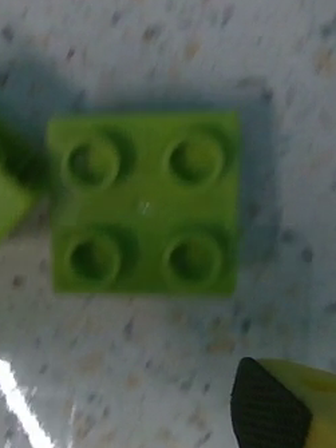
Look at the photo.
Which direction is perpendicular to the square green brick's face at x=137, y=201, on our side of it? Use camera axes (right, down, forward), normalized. (0.06, 0.18, -0.98)
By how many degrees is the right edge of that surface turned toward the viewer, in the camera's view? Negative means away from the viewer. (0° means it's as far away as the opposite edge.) -1
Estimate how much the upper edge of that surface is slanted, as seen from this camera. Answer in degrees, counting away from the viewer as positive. -8
